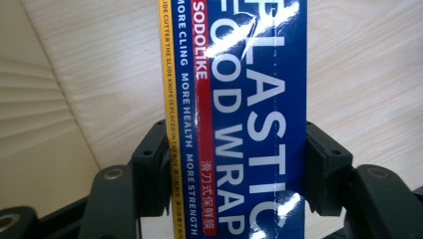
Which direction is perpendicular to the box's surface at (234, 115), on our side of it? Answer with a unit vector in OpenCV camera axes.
x=0.04, y=0.12, z=-0.99
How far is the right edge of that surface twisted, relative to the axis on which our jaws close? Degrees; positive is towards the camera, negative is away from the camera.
-2
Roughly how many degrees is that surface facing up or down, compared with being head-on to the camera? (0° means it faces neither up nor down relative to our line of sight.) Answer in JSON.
{"direction": "down", "degrees": 6}
